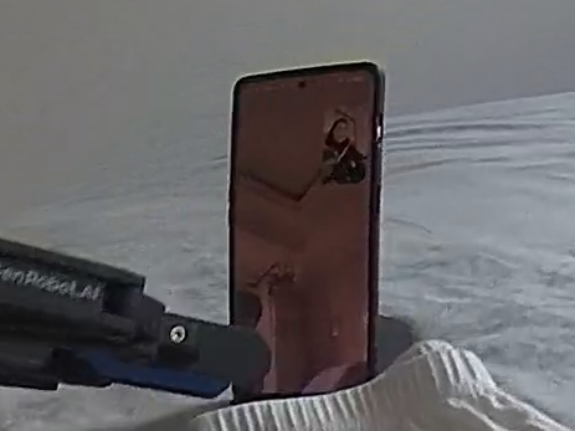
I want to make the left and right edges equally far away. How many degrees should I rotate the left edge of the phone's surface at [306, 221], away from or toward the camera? turn it toward the camera by 25°
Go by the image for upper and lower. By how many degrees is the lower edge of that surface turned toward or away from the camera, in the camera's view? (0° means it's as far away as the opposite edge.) toward the camera by 5°
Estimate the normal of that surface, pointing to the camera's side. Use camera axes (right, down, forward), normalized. (-0.44, -0.08, -0.90)
